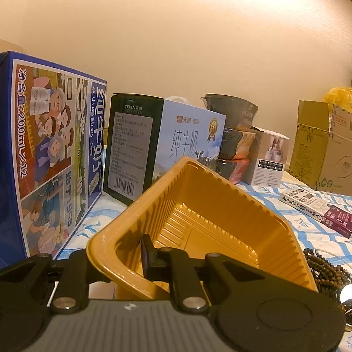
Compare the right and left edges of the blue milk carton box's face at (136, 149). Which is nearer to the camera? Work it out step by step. Normal (right, down, forward): x=-0.55, y=0.13, z=-0.83
Result: Right.
